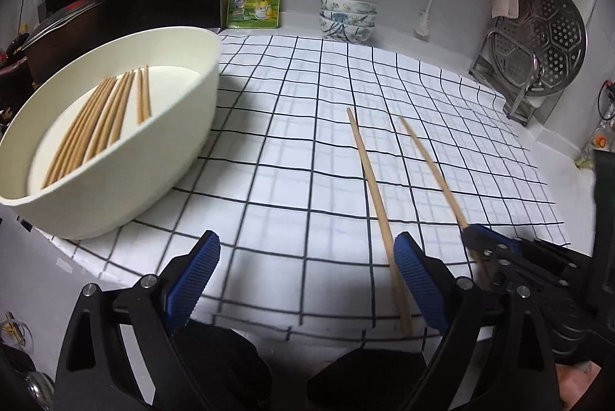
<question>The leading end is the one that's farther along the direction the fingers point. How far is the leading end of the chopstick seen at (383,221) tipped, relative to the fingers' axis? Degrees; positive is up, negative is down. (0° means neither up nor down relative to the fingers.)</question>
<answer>34</answer>
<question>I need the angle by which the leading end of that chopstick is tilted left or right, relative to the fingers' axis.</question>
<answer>5° left</answer>
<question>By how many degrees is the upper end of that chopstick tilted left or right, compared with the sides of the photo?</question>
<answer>15° left</answer>
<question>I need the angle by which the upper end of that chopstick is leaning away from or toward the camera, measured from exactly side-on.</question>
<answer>32° away</answer>
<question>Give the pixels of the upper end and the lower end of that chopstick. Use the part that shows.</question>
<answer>(347,108) and (407,335)</answer>
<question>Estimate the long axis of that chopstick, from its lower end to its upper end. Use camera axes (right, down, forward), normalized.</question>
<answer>(-0.07, -0.85, 0.53)</answer>
